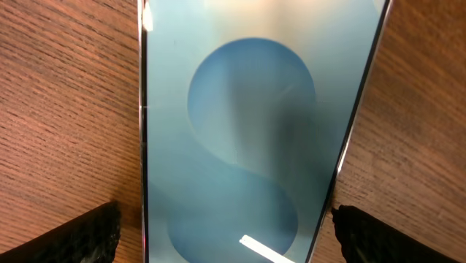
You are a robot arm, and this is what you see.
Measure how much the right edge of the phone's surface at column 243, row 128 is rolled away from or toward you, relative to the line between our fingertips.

3° away

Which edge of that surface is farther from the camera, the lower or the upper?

lower

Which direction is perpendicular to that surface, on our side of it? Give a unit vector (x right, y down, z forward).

x=0.05, y=0.35, z=-0.93

